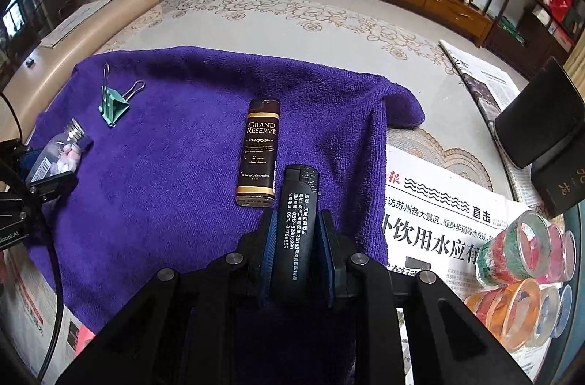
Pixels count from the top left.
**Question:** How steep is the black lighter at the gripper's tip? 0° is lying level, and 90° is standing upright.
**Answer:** 5°

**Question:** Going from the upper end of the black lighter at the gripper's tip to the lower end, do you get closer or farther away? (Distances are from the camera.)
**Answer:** closer

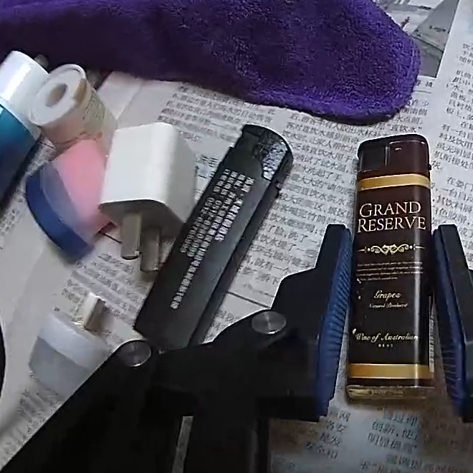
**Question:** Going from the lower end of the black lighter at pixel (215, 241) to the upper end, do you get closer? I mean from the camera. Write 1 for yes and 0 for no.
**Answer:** 0

